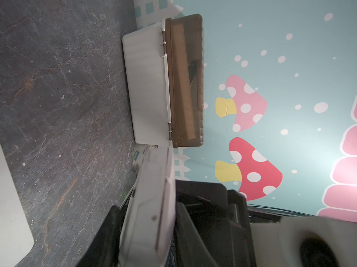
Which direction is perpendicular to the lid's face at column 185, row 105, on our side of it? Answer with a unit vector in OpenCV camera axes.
(0.05, 0.24, -0.97)
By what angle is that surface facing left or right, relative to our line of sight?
5 deg right
